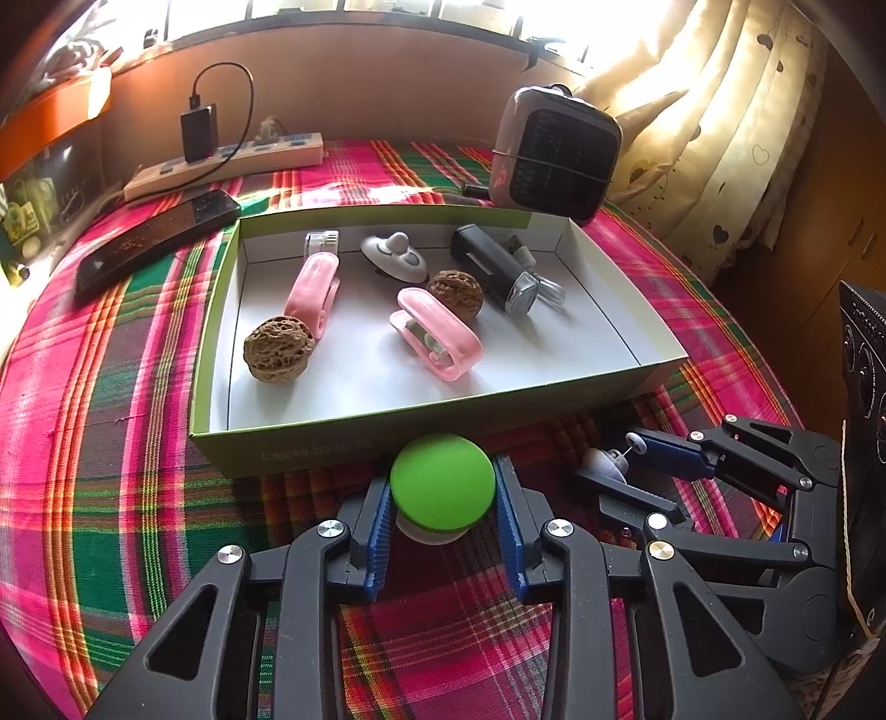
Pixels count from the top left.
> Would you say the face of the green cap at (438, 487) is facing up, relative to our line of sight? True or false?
True.
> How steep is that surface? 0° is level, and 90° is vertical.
3°.
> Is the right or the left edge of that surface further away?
Right.
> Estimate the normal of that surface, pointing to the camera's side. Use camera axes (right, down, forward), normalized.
x=0.15, y=-0.63, z=-0.76
